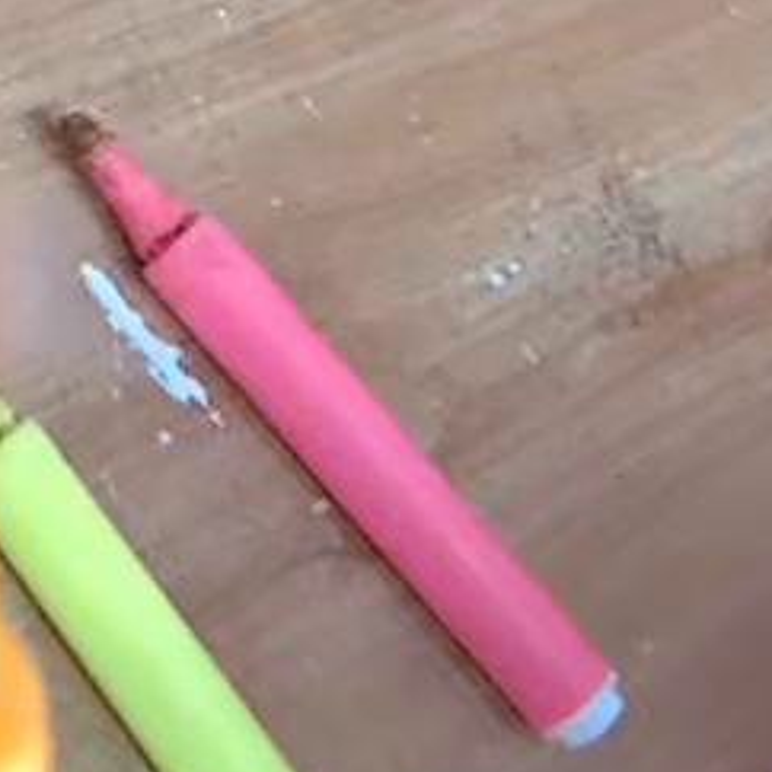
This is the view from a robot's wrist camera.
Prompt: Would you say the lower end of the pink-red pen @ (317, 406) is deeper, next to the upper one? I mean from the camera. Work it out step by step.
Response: Ends: lower (606, 732); upper (58, 113)
Axis, upper to lower (right, down, forward): (0.67, 0.72, 0.18)
Result: Yes.

